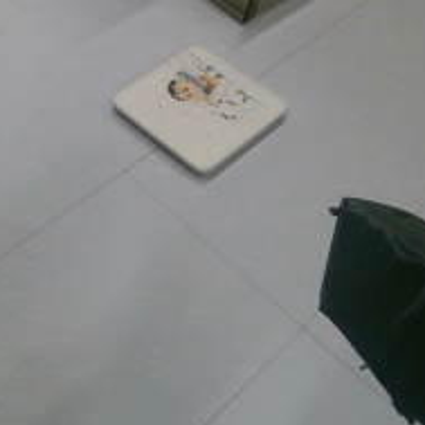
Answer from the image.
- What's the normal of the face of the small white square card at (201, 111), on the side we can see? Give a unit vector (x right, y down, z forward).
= [0.16, -0.58, -0.80]
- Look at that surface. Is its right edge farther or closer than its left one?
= farther
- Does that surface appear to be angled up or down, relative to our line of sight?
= up
